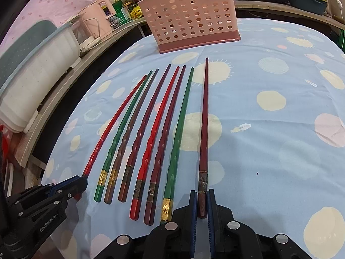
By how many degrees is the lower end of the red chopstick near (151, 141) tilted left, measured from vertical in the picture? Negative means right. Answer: 17
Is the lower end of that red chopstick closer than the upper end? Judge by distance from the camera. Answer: yes
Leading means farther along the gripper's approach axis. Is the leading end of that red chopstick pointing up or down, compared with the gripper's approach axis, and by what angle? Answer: 49° up
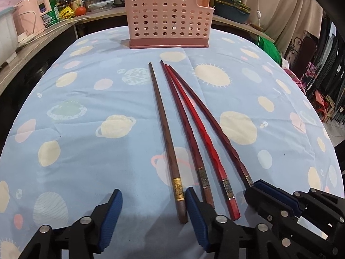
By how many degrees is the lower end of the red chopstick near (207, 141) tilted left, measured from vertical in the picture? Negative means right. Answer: -25
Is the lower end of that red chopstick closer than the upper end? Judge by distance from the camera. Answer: yes
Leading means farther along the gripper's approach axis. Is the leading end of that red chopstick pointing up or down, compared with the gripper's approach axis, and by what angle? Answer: 46° up
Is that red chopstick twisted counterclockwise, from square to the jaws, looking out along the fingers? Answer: yes
